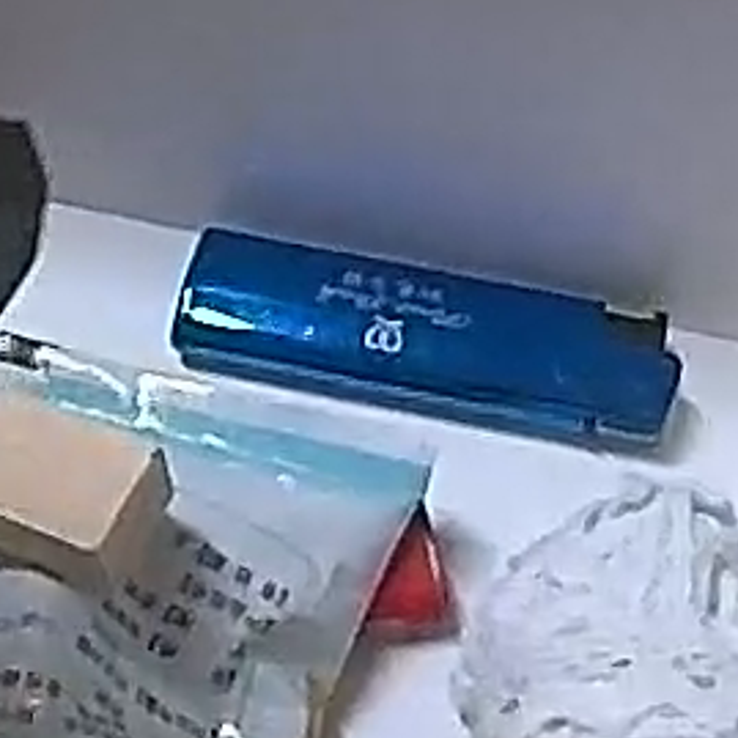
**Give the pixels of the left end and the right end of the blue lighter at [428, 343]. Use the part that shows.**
[177, 293] and [677, 394]

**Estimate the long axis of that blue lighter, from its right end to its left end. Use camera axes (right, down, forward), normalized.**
x=-0.97, y=-0.20, z=0.11

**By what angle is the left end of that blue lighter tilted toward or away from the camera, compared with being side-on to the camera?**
Away by 5°

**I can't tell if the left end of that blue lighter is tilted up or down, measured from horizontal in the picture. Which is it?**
Up

